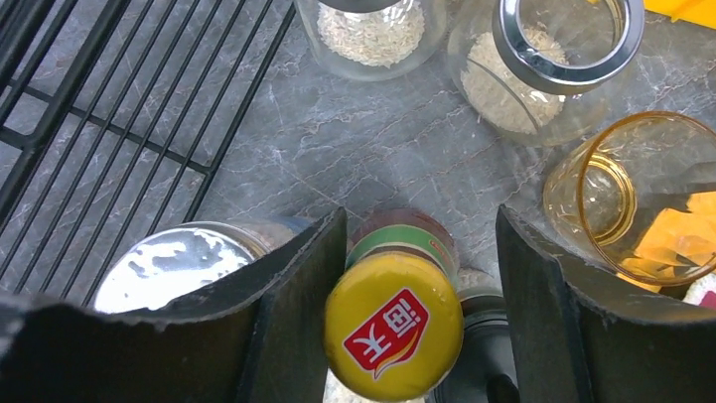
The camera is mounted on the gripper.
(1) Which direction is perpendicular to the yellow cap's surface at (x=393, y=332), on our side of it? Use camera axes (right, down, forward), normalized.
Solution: x=-0.14, y=-0.03, z=-0.99
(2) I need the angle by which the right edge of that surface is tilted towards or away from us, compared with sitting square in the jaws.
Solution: Away from us by 1°.
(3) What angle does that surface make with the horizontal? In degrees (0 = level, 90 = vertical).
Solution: 2°.
